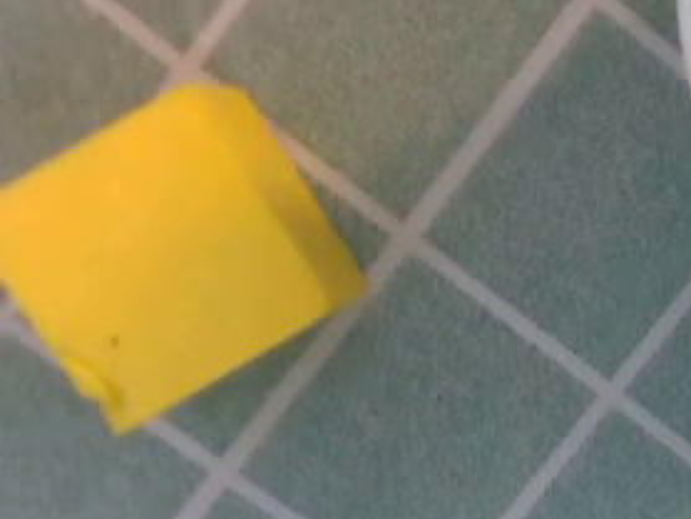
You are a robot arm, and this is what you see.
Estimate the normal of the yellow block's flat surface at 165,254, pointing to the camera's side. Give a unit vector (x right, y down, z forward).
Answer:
x=-0.17, y=0.05, z=-0.98
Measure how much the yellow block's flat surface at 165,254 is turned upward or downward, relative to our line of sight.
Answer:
Down by 3 deg
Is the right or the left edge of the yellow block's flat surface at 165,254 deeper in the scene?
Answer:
Left
